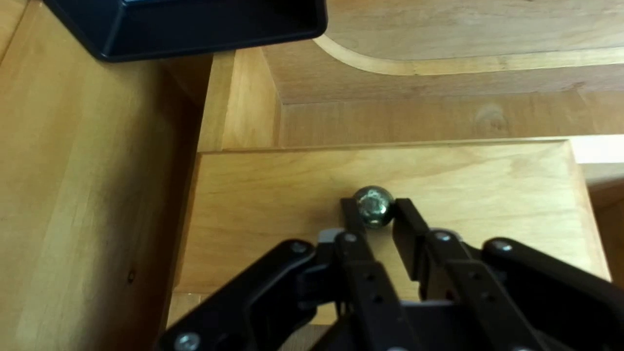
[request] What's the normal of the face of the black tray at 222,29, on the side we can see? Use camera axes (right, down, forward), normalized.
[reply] x=-0.16, y=-0.30, z=-0.94
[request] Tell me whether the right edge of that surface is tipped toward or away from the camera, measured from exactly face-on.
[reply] Toward.
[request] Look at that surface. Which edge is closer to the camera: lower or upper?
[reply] Lower.
